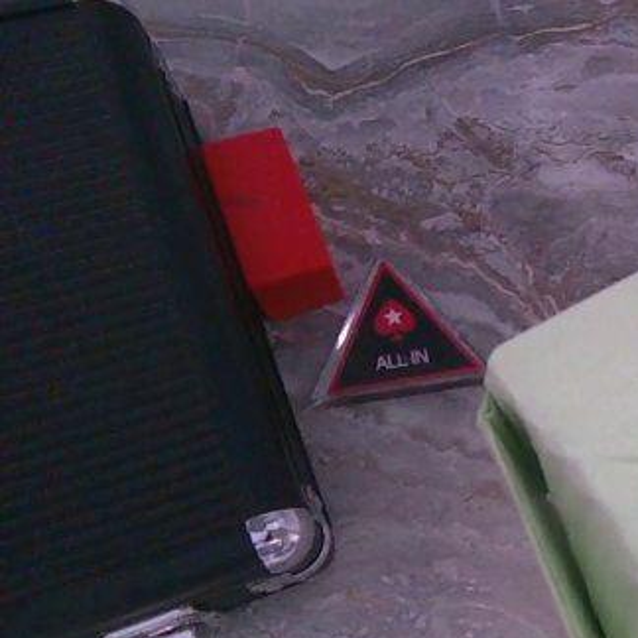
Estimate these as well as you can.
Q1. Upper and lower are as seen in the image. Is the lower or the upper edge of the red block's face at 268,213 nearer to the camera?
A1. The lower edge.

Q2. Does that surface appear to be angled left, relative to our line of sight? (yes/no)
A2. Yes.

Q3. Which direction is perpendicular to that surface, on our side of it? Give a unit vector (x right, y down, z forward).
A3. [-0.17, -0.39, -0.90]

